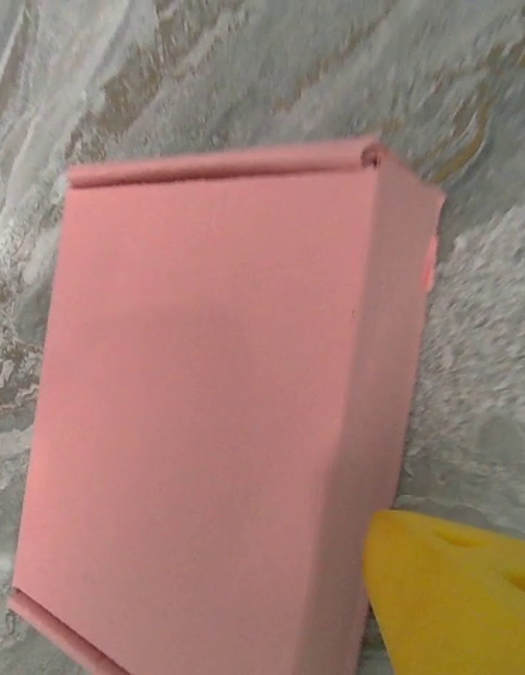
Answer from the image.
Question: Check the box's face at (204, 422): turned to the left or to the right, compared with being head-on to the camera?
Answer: to the left

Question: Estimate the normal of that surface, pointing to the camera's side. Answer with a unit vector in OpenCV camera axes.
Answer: (-0.46, -0.06, -0.89)

